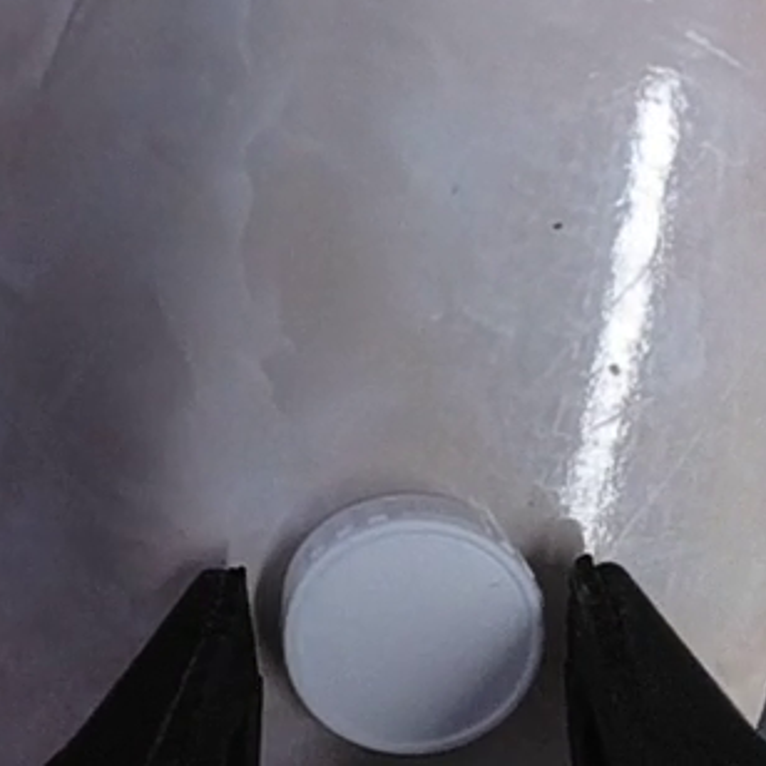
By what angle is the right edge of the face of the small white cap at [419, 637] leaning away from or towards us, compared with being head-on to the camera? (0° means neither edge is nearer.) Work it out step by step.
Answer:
Normal (right, down, forward): [0.04, 0.11, -0.99]
Result: Away by 5 deg.
